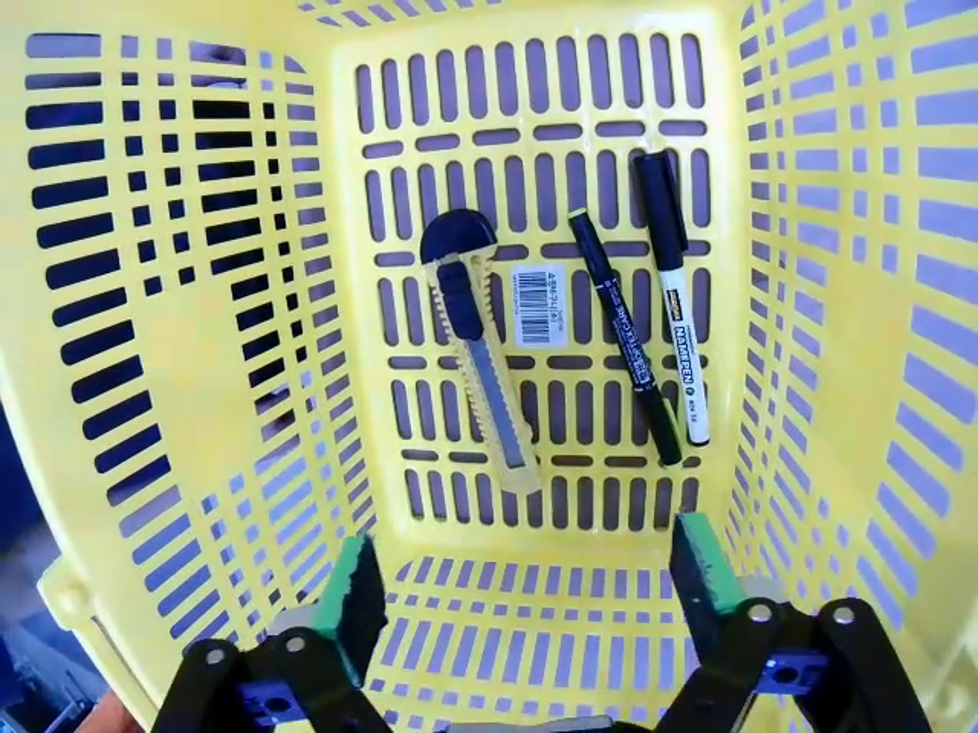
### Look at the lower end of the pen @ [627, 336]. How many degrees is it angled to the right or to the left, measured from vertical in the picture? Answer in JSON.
{"direction": "right", "degrees": 22}

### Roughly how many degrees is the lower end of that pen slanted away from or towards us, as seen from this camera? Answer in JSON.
{"direction": "away", "degrees": 15}

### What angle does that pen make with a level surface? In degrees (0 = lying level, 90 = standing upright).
1 degree

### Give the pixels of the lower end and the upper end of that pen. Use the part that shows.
[674, 464] and [575, 211]

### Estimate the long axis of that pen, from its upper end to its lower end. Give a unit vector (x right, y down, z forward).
x=0.41, y=0.89, z=0.20

